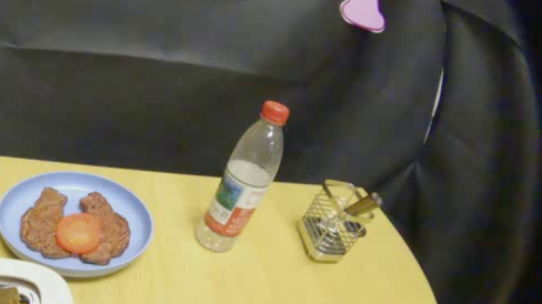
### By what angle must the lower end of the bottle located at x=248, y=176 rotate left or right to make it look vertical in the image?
turn it 24° right

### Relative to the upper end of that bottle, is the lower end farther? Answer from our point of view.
yep

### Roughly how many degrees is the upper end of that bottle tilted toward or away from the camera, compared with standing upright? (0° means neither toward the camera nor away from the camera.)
6° away from the camera

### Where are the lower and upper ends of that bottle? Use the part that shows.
x=209, y=249 and x=276, y=101

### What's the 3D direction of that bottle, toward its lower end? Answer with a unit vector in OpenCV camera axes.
(-0.37, 0.90, 0.24)

